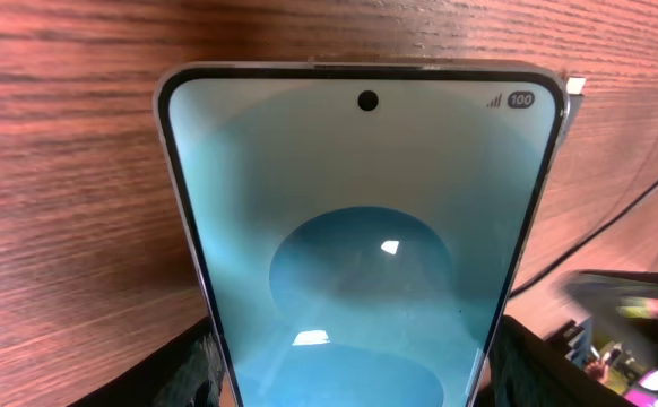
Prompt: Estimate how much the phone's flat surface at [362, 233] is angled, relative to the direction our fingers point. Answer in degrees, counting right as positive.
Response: 3

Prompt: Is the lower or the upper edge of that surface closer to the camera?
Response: The upper edge

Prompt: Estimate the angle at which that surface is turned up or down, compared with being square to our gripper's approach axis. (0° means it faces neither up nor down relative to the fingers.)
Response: 3° down

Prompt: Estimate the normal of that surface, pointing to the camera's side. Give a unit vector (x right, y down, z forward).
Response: [-0.03, 0.48, -0.88]

